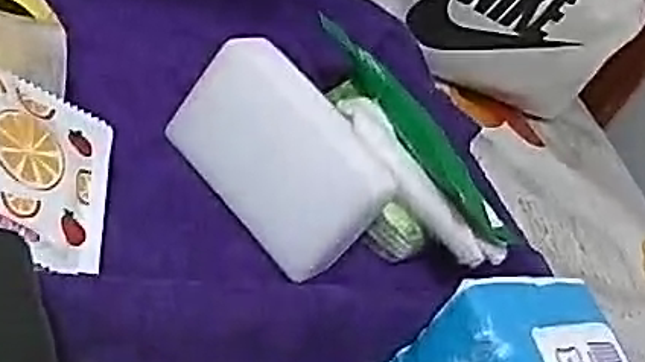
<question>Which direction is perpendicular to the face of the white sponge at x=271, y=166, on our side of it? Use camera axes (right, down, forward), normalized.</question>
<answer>x=-0.40, y=0.12, z=-0.91</answer>
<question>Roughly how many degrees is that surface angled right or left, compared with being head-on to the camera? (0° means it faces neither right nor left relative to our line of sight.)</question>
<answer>27° left</answer>
